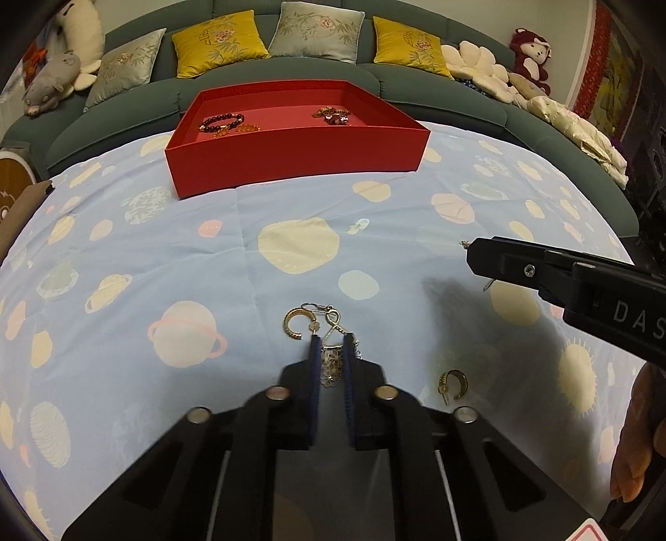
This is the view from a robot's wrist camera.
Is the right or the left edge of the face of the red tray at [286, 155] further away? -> Right.
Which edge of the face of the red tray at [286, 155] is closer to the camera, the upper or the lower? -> Upper.
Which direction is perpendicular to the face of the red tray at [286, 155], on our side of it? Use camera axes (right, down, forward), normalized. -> x=0.30, y=0.79, z=-0.54
